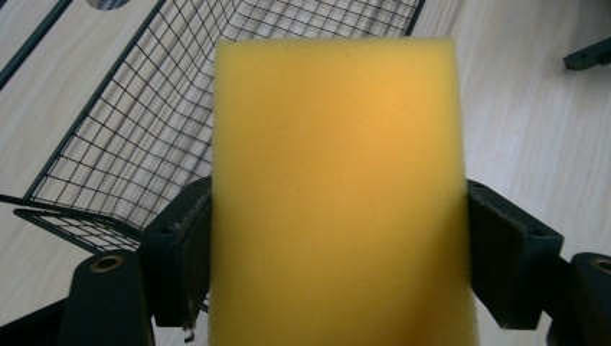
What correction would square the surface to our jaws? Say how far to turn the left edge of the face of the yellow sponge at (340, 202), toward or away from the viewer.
turn it 1° away from the viewer
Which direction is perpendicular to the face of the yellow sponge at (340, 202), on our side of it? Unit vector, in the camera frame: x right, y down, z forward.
[0.01, -0.09, -1.00]
